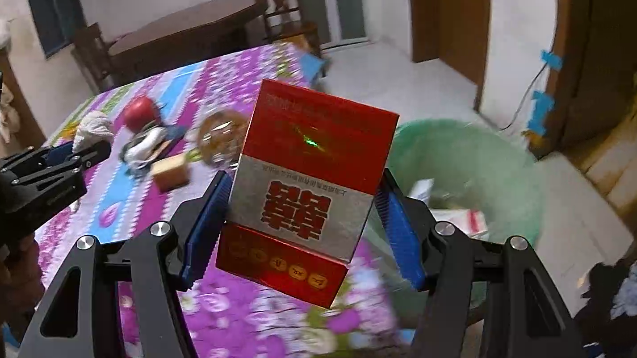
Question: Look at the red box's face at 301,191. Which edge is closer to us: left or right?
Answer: Right.

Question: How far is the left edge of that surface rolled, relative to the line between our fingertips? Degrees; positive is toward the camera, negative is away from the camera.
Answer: -9

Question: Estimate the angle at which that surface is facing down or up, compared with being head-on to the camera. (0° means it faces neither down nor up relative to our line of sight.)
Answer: Down by 11°.

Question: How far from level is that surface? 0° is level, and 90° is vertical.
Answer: 51°.

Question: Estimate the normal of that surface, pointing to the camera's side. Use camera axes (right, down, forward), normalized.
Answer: [-0.09, 0.14, -0.99]

